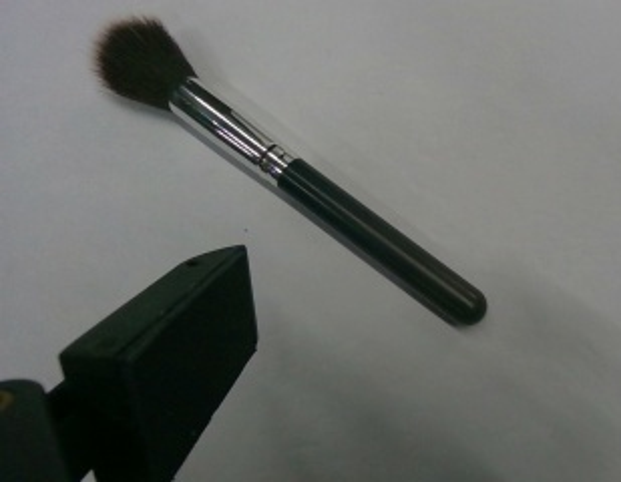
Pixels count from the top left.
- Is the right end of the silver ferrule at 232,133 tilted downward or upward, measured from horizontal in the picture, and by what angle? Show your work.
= Ends: right 283,171; left 174,90
Result: 37° downward.
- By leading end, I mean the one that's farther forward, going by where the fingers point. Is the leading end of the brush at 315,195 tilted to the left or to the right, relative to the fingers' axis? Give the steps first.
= Ends: left 101,35; right 481,319
Axis, right to left (right, down, forward): [-0.75, -0.59, 0.31]
Fingers: [0.24, -0.31, 0.92]
Result: To the left.
